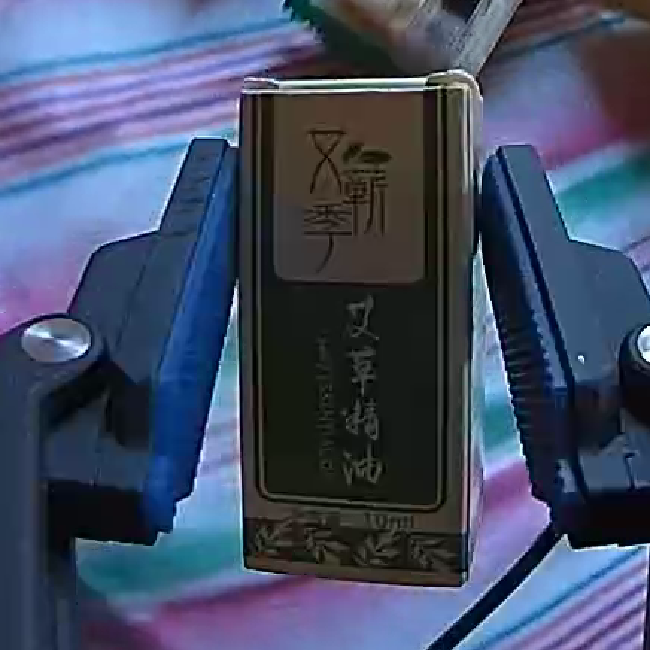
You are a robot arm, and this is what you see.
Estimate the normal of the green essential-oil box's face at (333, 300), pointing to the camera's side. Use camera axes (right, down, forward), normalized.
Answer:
x=-0.22, y=0.11, z=-0.97
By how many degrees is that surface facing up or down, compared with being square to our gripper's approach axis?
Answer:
34 degrees up
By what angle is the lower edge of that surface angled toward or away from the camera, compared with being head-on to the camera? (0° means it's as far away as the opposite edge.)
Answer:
5 degrees away
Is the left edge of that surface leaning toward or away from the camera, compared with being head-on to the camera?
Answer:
away
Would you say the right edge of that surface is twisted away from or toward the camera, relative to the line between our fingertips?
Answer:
toward
